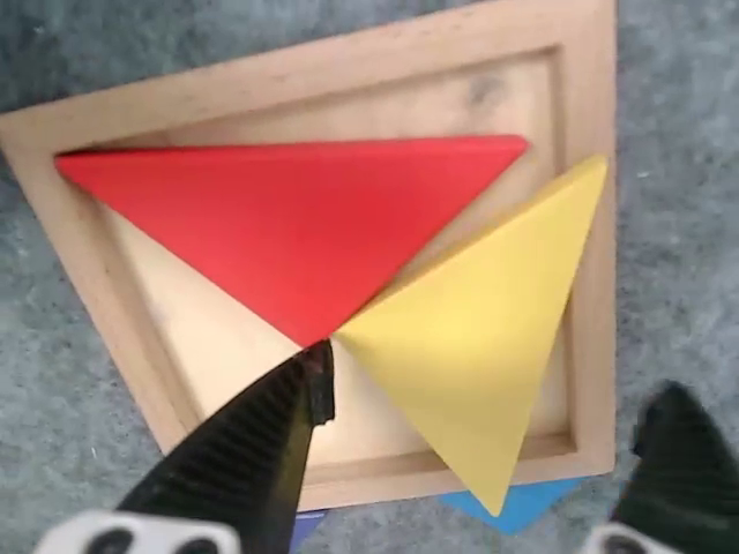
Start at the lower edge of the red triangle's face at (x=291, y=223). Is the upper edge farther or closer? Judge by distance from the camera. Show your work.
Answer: Normal (right, down, forward): [0.01, 0.46, -0.89]
Result: Closer
